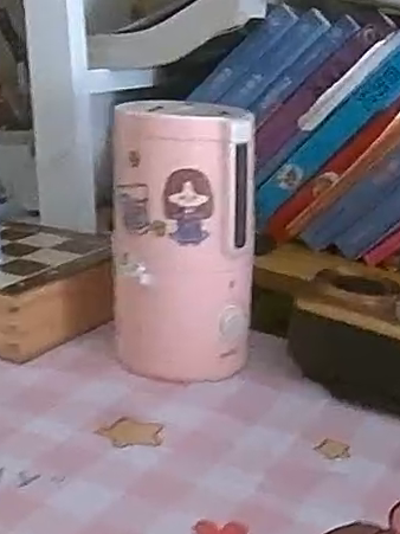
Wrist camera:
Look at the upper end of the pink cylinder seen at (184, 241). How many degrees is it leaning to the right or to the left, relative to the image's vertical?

1° to the left

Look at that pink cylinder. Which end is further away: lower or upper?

the lower end

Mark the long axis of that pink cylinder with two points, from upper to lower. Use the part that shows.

(180, 101) and (183, 381)

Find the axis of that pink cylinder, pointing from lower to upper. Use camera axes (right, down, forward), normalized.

x=0.02, y=-0.96, z=-0.28

